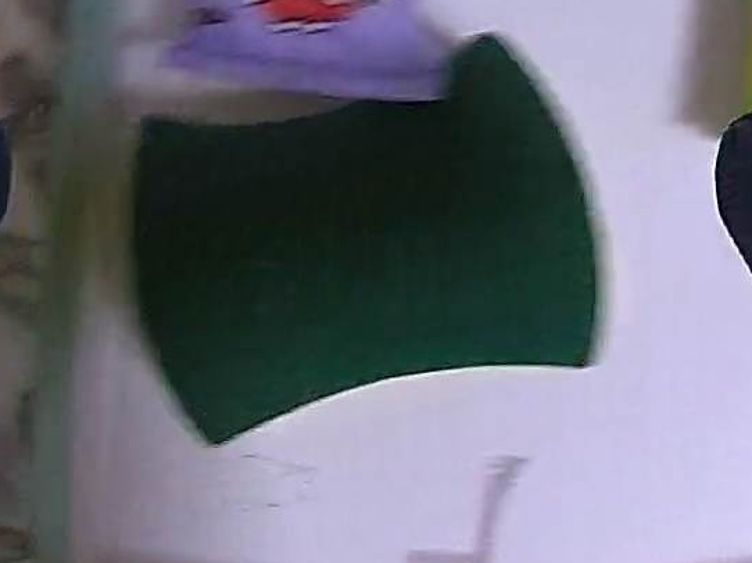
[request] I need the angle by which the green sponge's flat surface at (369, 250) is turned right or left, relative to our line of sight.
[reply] Left by 7 degrees.
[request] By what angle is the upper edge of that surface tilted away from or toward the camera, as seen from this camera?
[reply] Away by 2 degrees.
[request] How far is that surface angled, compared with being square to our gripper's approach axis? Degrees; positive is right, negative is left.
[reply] -11
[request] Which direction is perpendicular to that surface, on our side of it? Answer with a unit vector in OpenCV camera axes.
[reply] (-0.11, -0.01, -0.99)
